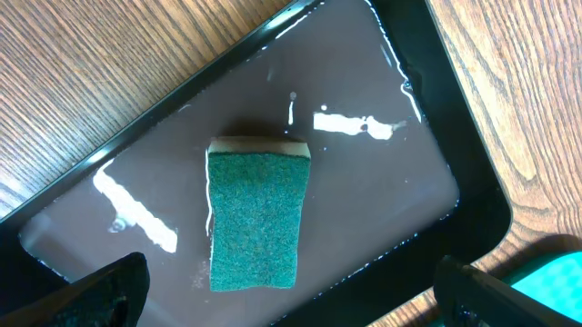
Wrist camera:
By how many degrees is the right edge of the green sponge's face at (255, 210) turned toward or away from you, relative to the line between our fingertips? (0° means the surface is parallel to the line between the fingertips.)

8 degrees away.

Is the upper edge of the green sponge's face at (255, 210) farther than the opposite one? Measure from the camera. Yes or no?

No.

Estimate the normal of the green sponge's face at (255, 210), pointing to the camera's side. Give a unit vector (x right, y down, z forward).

x=0.14, y=0.32, z=-0.94

